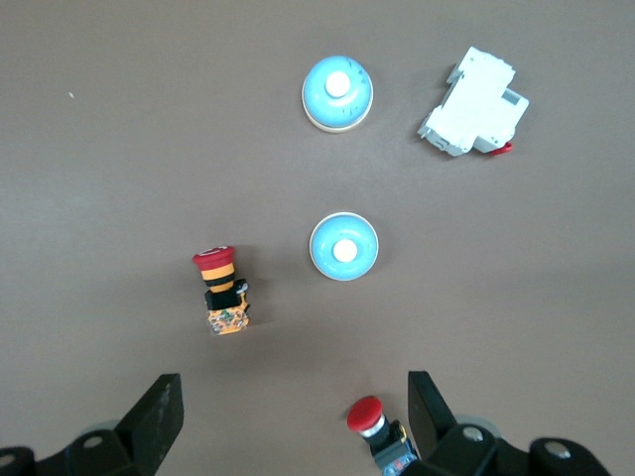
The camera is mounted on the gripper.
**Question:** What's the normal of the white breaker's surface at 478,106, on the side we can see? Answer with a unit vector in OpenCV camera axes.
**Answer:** (-0.05, 0.08, -0.99)

